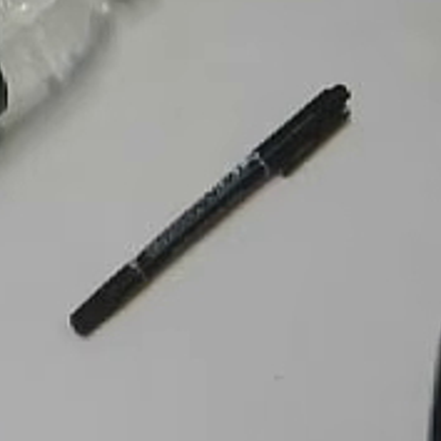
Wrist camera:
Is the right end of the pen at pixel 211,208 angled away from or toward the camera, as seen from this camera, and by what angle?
away from the camera by 26°
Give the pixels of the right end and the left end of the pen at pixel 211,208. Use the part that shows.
348,92 and 73,327
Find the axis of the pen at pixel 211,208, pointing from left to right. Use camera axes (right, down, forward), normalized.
x=0.68, y=-0.59, z=0.43
